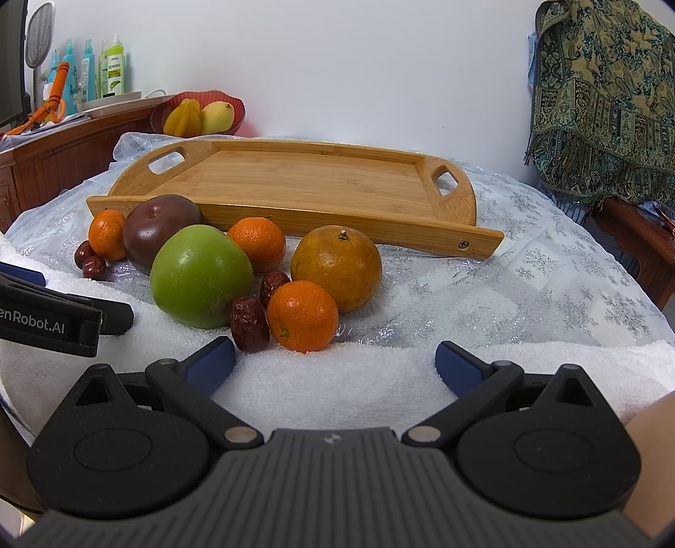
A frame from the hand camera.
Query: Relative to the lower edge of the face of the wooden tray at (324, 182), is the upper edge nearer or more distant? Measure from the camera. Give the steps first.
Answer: Normal (right, down, forward): x=0.06, y=-0.82, z=-0.57
Result: more distant
